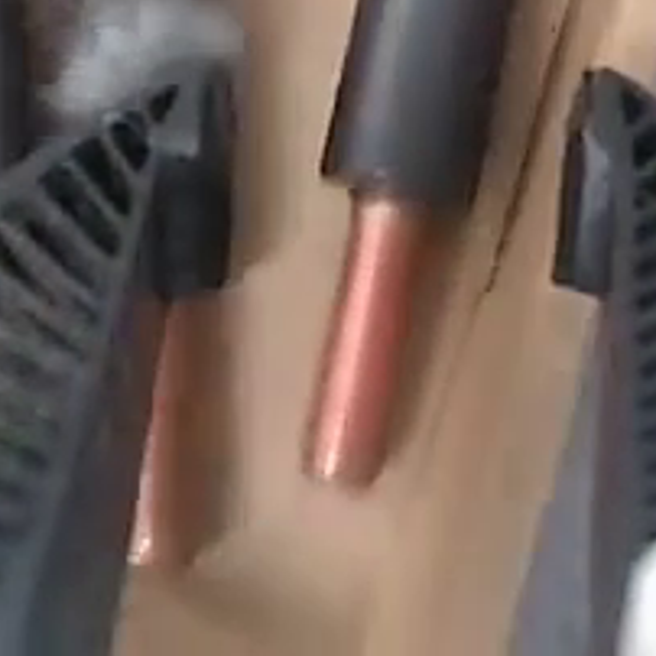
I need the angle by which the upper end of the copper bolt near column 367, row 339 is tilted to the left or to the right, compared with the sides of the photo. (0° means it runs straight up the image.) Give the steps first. Ends: upper column 394, row 200; lower column 339, row 486
Result: 11° to the right
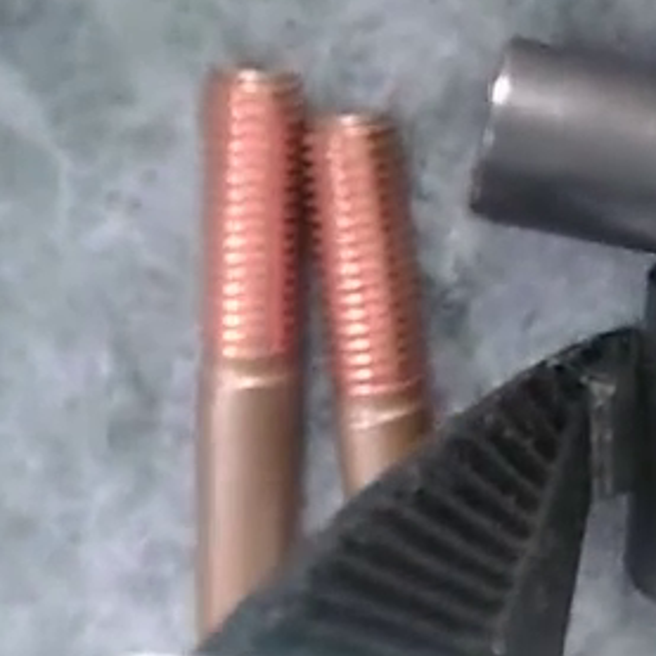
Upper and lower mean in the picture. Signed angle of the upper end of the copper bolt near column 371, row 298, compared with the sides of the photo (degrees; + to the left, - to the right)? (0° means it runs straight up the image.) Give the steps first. Ends: upper column 355, row 115; lower column 388, row 487
Result: 5
